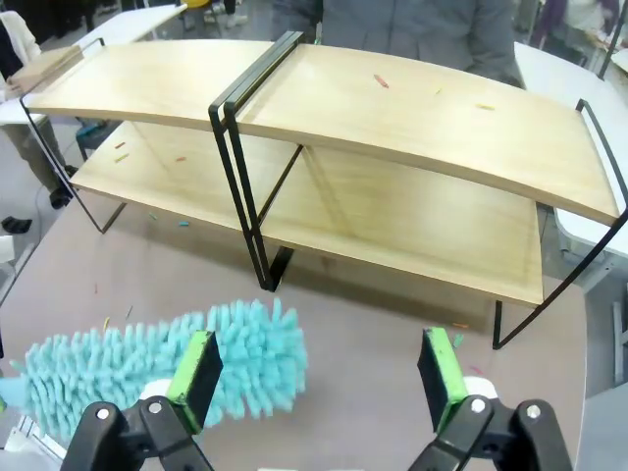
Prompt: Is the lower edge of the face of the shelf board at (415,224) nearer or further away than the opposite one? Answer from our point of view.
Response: Nearer

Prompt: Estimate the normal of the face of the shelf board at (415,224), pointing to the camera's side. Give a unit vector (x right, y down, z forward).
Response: x=-0.03, y=-0.60, z=-0.80

